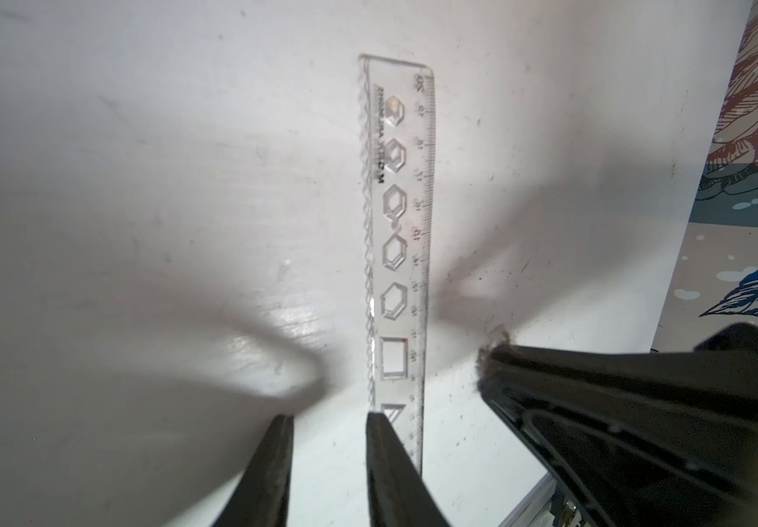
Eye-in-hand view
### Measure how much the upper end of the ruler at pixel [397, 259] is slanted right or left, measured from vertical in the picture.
0°

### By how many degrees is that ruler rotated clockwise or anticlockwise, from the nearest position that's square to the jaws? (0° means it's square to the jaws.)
Anticlockwise by 4°

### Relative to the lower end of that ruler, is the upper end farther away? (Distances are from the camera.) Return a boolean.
False

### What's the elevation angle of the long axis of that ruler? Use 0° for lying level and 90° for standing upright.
0°

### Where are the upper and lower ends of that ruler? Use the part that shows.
[397, 50] and [396, 469]

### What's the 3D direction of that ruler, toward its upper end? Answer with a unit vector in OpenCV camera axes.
[-0.02, -0.94, -0.34]

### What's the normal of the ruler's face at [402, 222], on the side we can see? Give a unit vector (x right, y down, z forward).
[0.65, 0.25, -0.72]

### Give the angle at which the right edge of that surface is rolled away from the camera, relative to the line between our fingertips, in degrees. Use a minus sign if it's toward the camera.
32

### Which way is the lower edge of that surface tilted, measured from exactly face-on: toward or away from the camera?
Away

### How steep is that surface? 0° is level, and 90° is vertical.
2°

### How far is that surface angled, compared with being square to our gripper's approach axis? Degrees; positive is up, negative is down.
10

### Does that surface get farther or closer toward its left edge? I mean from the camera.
Closer

